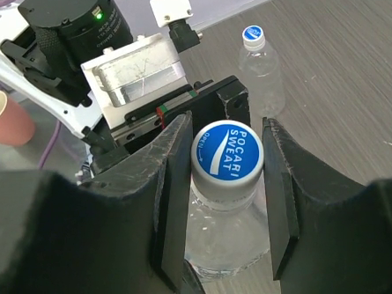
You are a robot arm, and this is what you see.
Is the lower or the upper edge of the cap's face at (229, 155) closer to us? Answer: Lower.
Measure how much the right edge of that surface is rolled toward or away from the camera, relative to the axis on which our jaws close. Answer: Away by 7°.
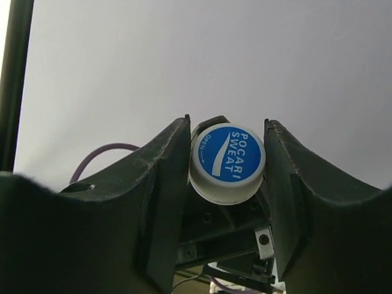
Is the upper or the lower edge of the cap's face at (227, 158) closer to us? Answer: Lower.
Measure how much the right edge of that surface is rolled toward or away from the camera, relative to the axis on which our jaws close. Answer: Toward by 3°.
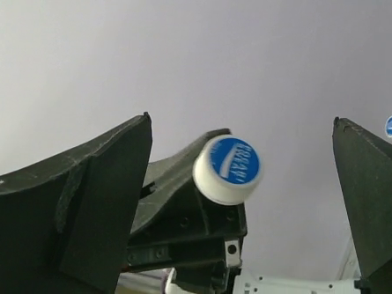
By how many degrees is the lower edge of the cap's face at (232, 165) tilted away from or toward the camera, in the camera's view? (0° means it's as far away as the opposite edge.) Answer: Toward by 32°.
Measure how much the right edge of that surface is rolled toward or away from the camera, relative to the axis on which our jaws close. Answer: Away by 14°.
